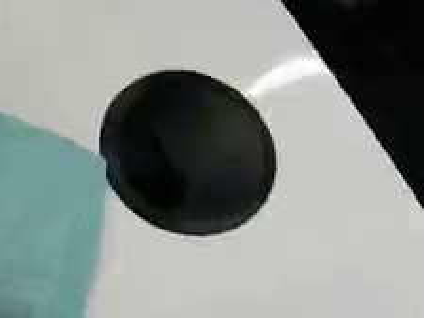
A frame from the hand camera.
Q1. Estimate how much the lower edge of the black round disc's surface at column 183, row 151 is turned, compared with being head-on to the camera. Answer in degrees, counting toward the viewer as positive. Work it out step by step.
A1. Normal (right, down, forward): [0.50, -0.34, -0.79]
Result: 24

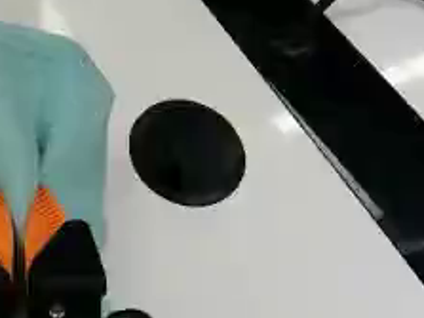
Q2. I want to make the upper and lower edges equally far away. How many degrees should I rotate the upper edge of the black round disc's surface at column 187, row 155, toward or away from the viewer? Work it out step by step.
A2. Normal (right, down, forward): [0.35, -0.40, -0.85]
Result: Turn it 25 degrees toward the viewer

